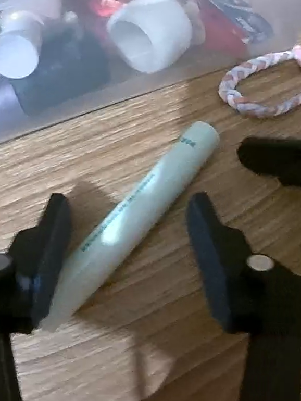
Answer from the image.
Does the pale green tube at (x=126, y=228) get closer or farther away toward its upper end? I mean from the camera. Farther away.
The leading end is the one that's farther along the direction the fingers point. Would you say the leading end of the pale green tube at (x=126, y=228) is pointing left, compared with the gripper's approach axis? Nope.
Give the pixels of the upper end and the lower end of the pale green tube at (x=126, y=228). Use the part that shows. (x=210, y=125) and (x=36, y=324)
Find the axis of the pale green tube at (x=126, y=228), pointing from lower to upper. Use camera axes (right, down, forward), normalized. [0.61, -0.73, 0.31]
